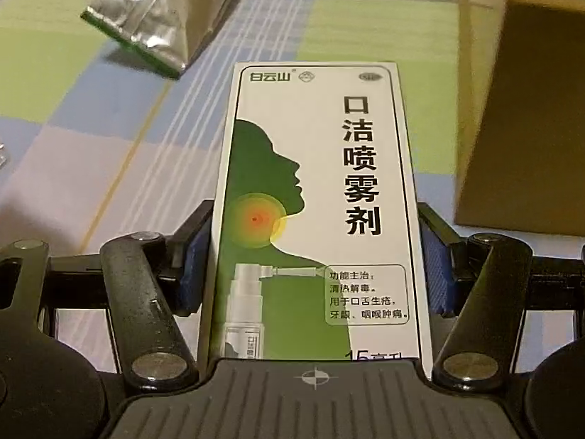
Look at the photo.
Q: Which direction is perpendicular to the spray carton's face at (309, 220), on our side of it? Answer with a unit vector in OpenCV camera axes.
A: (-0.04, -0.51, -0.86)
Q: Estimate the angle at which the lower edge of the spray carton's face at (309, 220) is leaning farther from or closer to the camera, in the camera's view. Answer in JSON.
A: {"direction": "closer", "degrees": 31}
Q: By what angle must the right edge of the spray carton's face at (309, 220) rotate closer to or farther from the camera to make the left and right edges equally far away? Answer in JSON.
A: {"turn": "farther", "degrees": 1}
